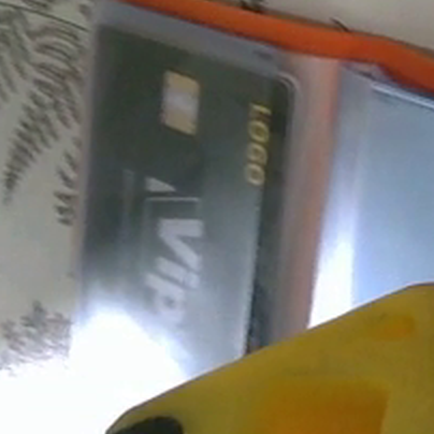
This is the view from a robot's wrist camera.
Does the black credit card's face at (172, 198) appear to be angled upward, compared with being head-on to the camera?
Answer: no
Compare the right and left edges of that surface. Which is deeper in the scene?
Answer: left
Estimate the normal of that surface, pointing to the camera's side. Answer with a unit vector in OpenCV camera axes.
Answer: (-0.73, 0.24, -0.63)
